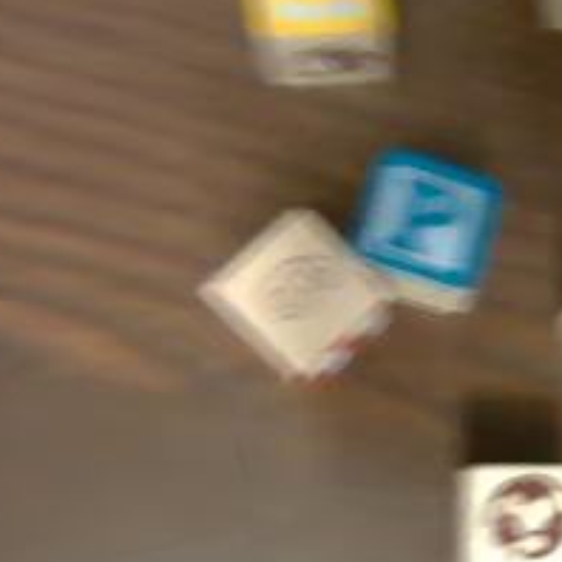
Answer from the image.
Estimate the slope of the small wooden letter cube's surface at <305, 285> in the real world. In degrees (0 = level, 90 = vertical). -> 1°
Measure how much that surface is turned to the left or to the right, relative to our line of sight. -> Left by 7°
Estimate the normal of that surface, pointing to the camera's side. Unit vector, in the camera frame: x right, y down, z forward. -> (-0.13, -0.22, -0.97)
